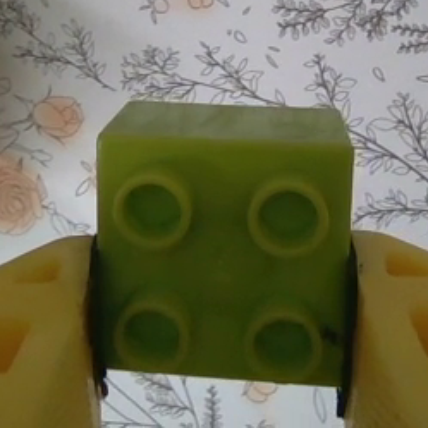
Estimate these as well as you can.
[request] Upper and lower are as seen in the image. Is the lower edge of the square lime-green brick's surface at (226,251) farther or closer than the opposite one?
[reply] farther
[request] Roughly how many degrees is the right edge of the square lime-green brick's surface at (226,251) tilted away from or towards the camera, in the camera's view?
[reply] towards by 2 degrees
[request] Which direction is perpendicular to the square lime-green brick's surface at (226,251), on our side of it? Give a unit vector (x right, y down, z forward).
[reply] [-0.05, 0.31, -0.95]
